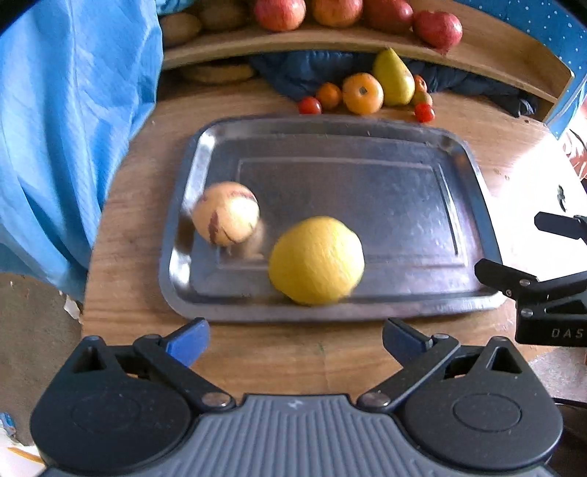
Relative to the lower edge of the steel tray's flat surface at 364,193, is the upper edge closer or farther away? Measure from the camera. farther away
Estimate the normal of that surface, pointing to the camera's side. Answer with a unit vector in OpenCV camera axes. [-0.01, -0.38, -0.93]
